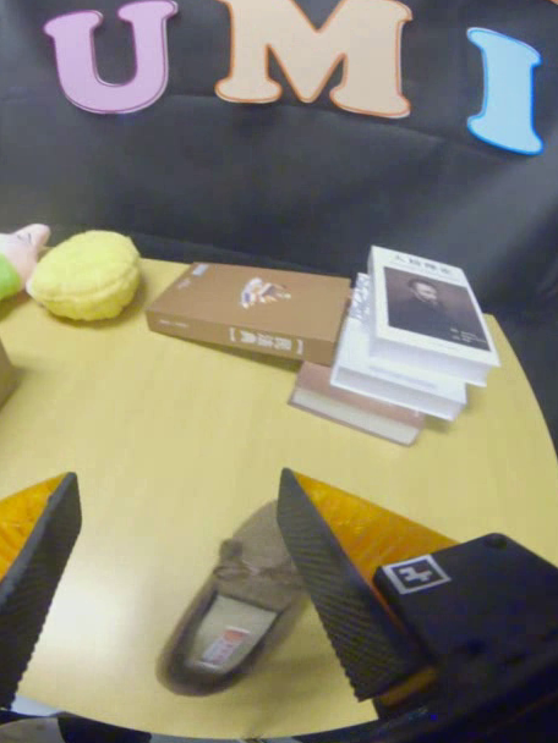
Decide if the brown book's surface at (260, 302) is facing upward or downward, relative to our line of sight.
up
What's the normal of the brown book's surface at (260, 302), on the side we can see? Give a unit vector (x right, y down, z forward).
[0.01, -0.72, -0.70]
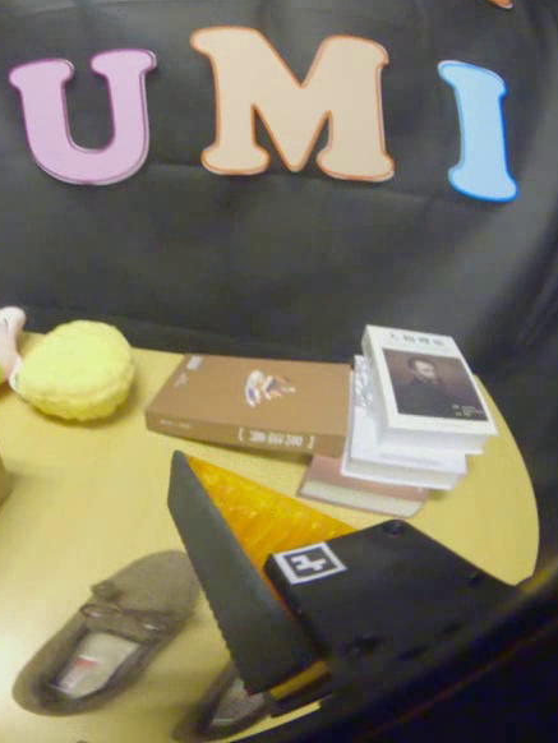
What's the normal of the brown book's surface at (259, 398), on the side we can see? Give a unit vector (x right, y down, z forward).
[0.02, -0.82, -0.57]
